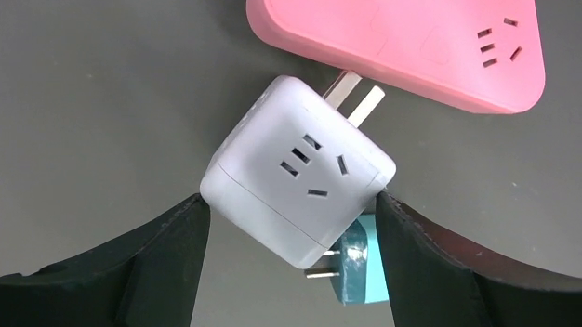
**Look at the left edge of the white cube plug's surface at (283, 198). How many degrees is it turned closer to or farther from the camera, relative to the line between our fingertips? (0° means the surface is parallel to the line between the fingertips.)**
5 degrees closer.

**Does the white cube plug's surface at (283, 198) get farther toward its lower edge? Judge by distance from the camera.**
Yes.

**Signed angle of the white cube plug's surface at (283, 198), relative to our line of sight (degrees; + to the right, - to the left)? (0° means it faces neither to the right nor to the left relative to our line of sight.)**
3

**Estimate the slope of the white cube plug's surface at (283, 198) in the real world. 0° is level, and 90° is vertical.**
3 degrees.

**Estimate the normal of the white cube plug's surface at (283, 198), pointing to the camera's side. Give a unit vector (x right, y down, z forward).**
[0.07, 0.22, -0.97]

